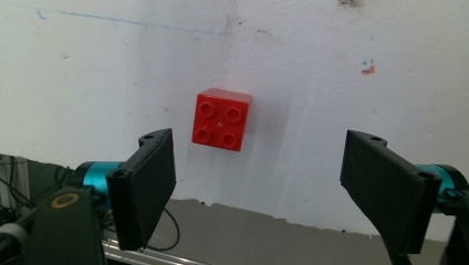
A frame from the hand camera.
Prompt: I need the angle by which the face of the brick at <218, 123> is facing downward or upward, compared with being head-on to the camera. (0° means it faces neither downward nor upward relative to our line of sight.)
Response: Down by 9 degrees.

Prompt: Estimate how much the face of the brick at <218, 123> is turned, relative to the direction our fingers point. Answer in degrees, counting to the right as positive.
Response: -5

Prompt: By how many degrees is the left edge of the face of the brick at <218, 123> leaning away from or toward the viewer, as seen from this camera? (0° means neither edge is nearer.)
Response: Away by 8 degrees.

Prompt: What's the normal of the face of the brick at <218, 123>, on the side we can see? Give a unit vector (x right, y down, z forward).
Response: (-0.08, 0.20, -0.98)

